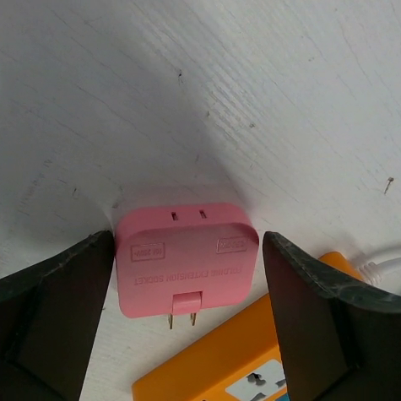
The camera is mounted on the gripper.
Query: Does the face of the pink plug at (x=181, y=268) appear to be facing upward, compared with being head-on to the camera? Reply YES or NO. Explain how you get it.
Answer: Normal (right, down, forward): [0.23, 0.44, -0.87]
Result: NO
